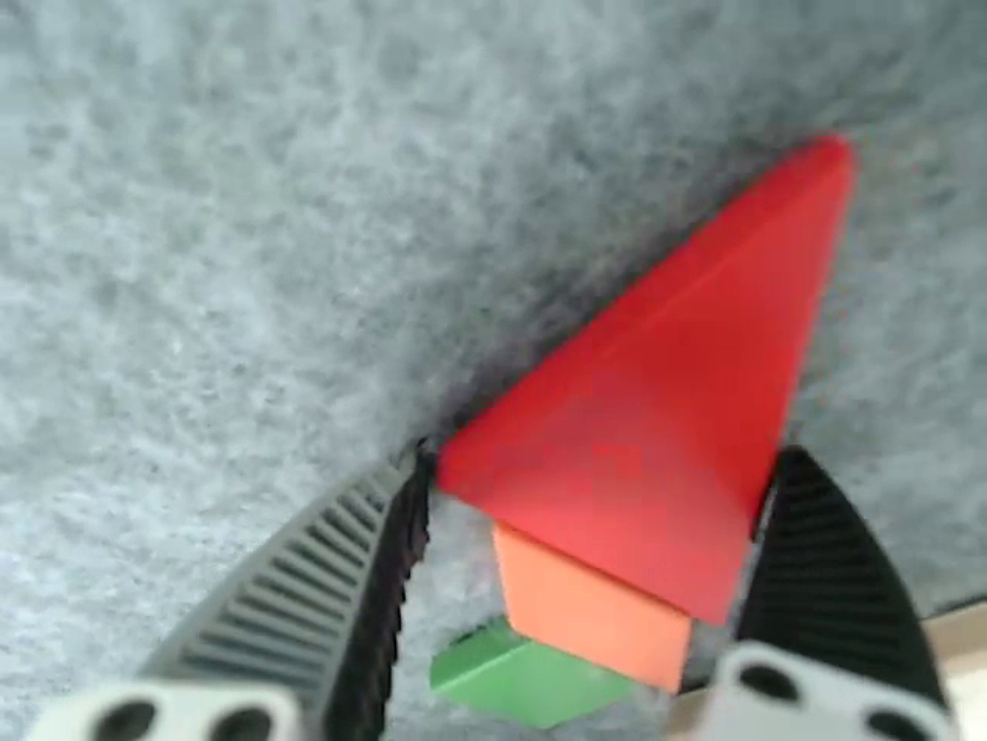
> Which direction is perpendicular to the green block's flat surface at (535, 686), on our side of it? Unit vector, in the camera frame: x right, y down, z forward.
[0.02, 0.69, -0.72]
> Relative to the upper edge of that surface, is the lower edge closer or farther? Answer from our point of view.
farther
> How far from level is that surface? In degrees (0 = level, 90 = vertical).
2 degrees
